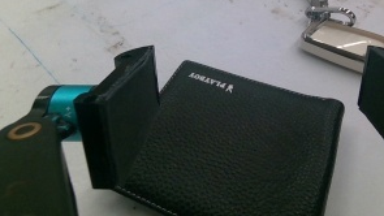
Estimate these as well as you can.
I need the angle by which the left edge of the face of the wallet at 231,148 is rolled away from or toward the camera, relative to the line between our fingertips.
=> 0°.
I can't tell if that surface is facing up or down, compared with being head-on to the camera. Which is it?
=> Up.
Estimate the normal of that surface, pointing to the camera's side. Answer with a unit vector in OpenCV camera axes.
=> [-0.11, -0.58, -0.81]
